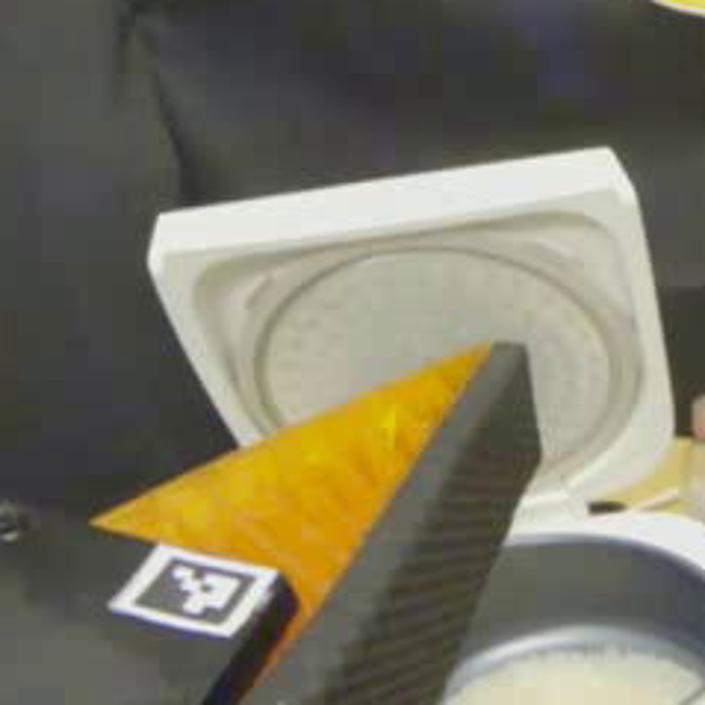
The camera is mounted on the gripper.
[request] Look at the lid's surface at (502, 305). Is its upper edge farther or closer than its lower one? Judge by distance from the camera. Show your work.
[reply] Normal (right, down, forward): (-0.02, 0.63, -0.77)
Result: Closer
